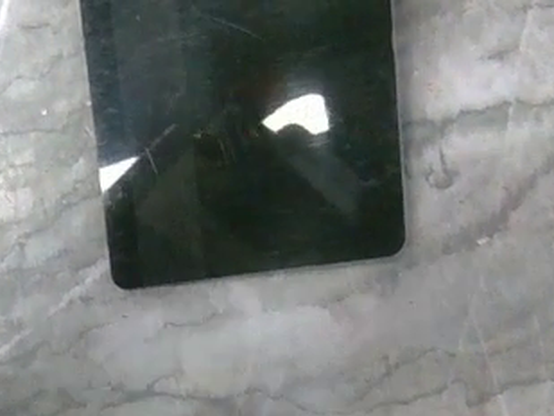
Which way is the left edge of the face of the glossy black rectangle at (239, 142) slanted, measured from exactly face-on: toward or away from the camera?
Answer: away from the camera
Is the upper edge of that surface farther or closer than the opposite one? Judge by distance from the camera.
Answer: farther
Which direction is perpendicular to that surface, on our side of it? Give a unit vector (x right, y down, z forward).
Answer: (-0.25, -0.08, -0.97)
